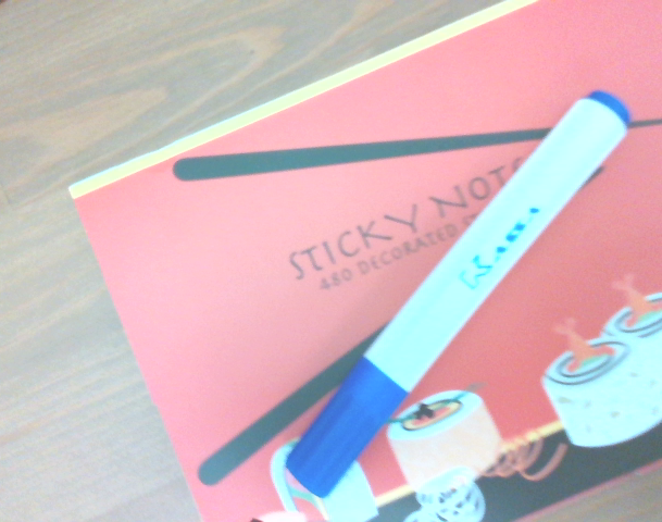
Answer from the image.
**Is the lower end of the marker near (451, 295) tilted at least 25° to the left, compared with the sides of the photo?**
Yes

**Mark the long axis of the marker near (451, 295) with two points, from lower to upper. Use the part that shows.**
(298, 480) and (616, 98)

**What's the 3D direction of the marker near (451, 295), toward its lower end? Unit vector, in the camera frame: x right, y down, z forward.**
x=-0.64, y=0.76, z=-0.06

